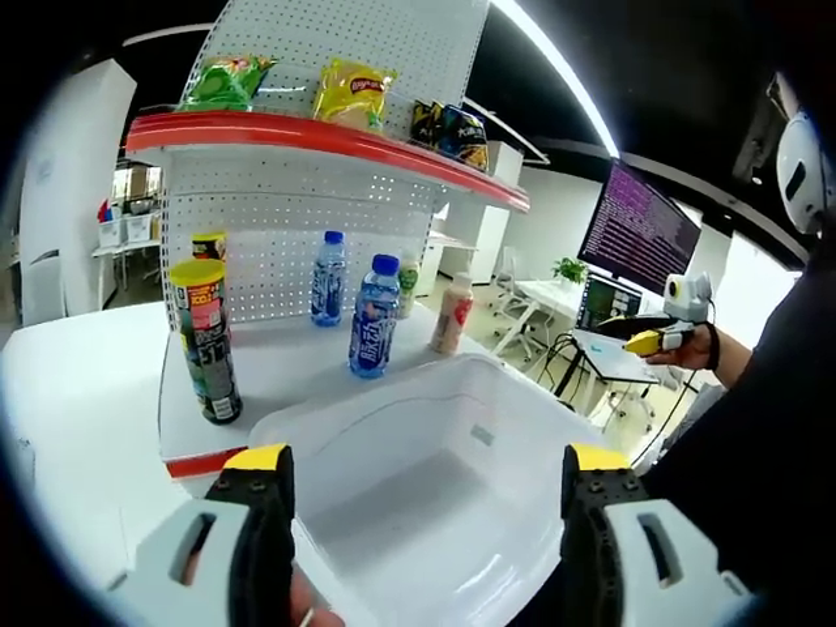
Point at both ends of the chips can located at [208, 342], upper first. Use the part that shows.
[205, 259] and [224, 424]

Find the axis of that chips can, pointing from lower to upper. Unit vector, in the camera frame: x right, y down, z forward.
x=0.27, y=-0.89, z=-0.36

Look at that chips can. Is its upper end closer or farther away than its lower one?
Closer.

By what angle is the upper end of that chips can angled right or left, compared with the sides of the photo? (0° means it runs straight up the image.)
7° left.

